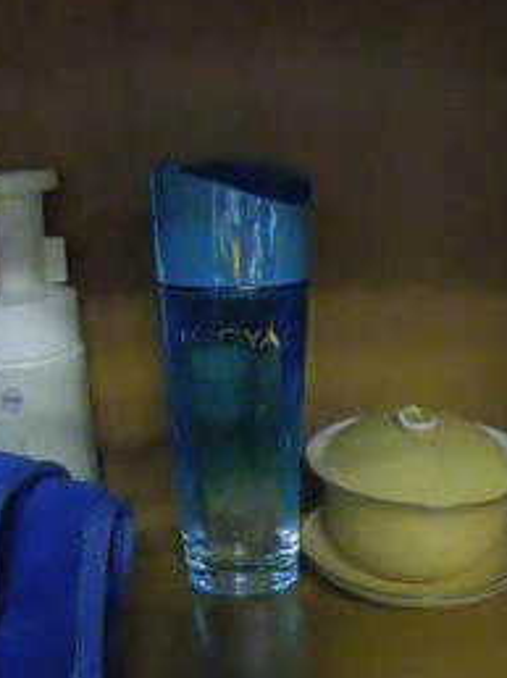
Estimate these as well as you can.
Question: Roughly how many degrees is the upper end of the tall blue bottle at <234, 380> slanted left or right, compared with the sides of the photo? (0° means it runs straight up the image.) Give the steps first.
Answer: Ends: upper <231, 161>; lower <242, 599>
Result: 1° left

